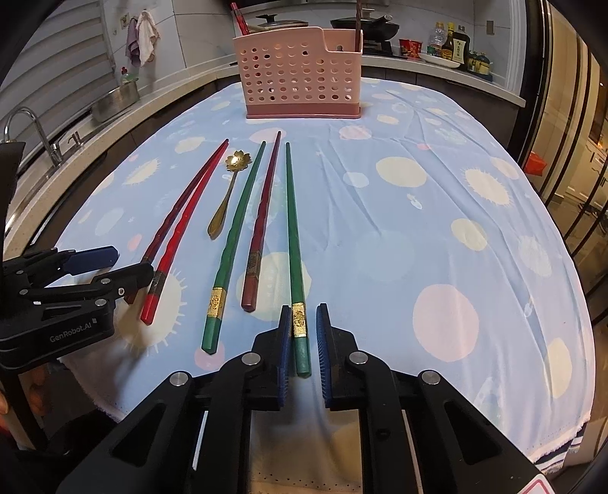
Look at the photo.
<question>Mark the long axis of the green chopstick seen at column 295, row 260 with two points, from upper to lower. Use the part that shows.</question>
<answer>column 287, row 142 and column 304, row 377</answer>
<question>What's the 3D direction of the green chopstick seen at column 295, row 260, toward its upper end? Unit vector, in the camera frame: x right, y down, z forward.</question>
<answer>x=-0.08, y=-0.76, z=0.64</answer>
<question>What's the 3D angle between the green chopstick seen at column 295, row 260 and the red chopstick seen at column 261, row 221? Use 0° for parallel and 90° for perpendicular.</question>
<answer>4°</answer>
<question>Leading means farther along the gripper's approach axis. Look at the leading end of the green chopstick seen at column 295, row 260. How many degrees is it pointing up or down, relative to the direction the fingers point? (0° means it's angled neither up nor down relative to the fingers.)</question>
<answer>up by 37°</answer>
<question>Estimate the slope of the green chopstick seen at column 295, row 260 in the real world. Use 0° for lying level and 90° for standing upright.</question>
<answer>0°</answer>
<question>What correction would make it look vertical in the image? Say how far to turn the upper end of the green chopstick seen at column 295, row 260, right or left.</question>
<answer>turn it right by 4°</answer>
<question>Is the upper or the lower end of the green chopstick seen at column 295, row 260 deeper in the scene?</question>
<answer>the upper end</answer>
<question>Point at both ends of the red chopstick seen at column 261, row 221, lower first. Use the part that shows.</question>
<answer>column 247, row 311 and column 279, row 131</answer>
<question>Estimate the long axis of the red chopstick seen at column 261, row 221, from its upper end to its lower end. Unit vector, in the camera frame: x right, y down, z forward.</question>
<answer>x=0.00, y=0.77, z=-0.64</answer>
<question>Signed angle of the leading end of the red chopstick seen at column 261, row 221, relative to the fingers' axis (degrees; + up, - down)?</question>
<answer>37</answer>
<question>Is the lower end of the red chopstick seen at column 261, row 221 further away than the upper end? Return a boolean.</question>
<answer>false</answer>
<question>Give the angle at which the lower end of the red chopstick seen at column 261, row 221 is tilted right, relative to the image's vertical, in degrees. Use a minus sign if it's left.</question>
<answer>-10</answer>
